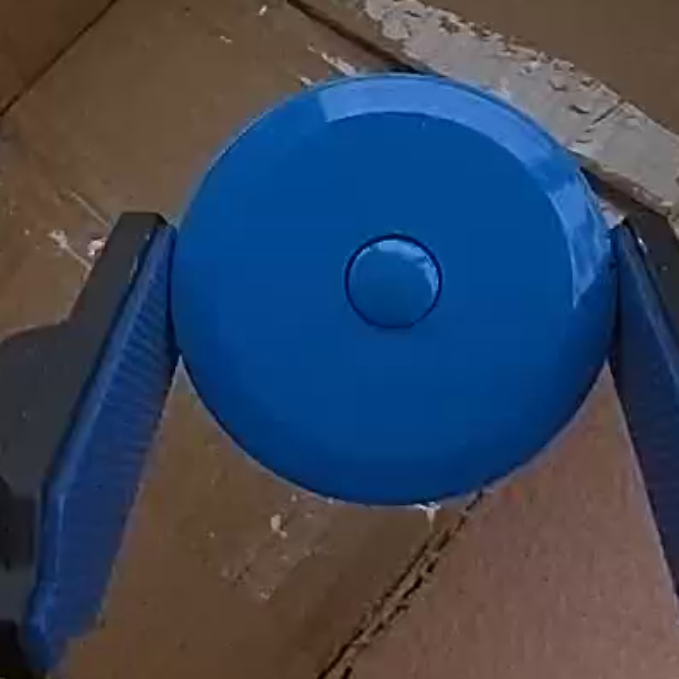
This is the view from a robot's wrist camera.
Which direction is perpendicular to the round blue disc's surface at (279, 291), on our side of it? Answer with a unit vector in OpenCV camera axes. x=-0.07, y=-0.08, z=-0.99
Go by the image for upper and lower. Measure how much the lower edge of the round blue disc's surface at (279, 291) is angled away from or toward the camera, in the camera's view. 7 deg toward
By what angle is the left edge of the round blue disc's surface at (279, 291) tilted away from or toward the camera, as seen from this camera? 7 deg away
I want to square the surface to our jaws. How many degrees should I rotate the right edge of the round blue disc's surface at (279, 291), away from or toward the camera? turn it 2 deg away from the camera
